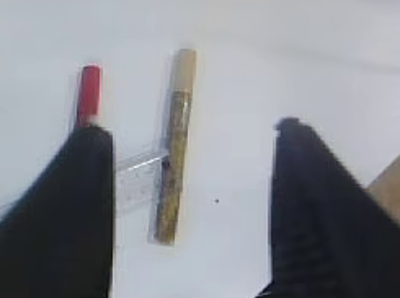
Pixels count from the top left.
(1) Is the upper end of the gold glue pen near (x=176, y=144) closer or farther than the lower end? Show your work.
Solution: Ends: upper (x=187, y=49); lower (x=164, y=244)
Axis, lower to upper (right, down, forward): [0.11, -0.97, 0.24]
Result: Farther
